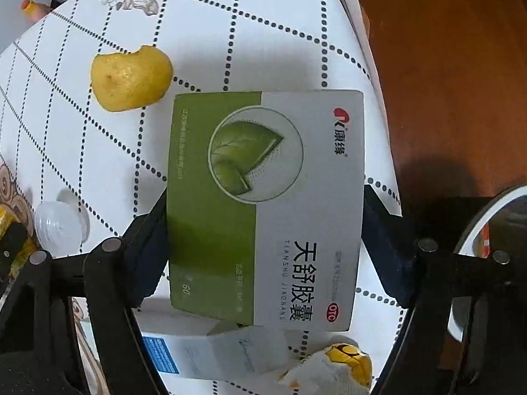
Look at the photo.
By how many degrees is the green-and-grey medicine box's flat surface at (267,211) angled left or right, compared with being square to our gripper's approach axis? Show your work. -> Normal (right, down, forward): (-0.18, 0.09, -0.98)
Fingers: (0.02, -0.53, 0.85)
Result: Left by 11 deg.
